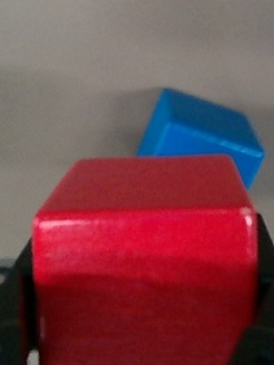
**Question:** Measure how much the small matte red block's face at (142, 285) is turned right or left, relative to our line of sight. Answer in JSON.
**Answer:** {"direction": "left", "degrees": 3}

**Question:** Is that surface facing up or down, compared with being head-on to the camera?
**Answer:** down

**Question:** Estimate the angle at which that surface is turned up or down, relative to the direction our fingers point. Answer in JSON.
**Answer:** {"direction": "up", "degrees": 1}

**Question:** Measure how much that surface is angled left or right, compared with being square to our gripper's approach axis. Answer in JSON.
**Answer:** {"direction": "right", "degrees": 2}

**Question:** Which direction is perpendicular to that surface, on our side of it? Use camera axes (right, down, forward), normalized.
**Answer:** x=-0.06, y=0.33, z=-0.94

